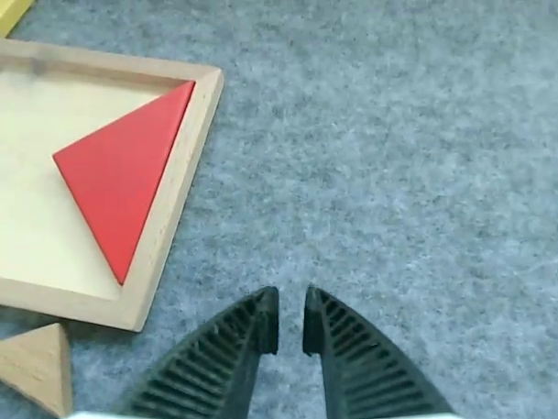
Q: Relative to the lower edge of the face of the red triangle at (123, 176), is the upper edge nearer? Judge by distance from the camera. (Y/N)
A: N
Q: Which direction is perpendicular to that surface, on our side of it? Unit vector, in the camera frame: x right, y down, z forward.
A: x=-0.06, y=-0.38, z=-0.92
